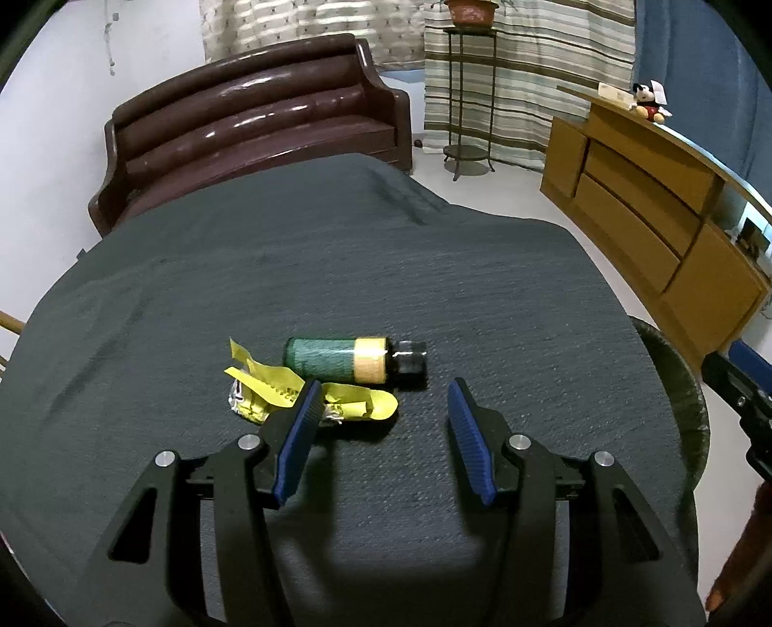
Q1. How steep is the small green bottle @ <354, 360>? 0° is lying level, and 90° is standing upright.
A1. 4 deg.

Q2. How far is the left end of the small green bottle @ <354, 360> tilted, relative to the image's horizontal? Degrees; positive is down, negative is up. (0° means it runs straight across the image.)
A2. -1

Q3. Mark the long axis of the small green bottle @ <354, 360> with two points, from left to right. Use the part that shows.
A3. <283, 357> and <426, 361>

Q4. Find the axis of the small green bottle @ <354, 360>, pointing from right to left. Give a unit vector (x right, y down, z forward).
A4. (-1.00, -0.02, -0.01)

